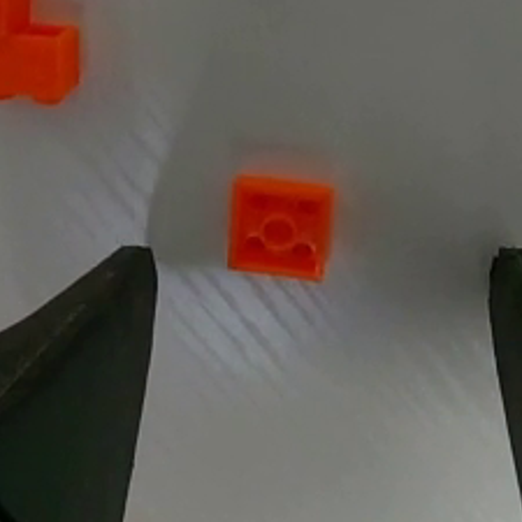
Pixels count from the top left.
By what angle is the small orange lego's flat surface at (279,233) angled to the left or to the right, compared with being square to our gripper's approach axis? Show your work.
Normal (right, down, forward): x=-0.16, y=0.38, z=-0.91
Fingers: x=0.04, y=-0.84, z=0.54
Result: 6° to the left.
